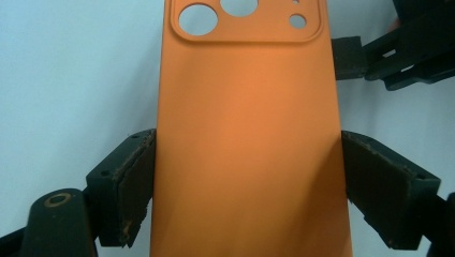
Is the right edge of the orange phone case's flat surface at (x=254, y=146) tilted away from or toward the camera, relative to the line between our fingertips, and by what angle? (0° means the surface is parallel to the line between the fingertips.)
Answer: 2 deg away from the camera
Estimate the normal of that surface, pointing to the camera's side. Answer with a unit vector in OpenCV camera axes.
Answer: [0.03, -0.14, -0.99]
